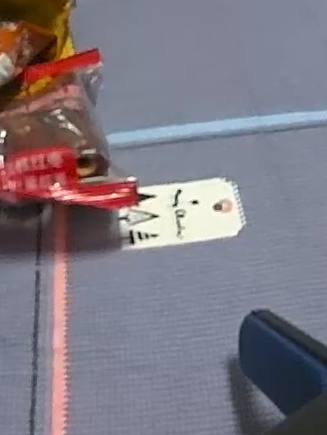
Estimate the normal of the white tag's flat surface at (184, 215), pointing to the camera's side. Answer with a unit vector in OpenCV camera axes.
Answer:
[-0.04, -0.61, -0.79]
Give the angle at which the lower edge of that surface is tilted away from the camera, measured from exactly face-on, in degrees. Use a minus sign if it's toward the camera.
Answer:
-38
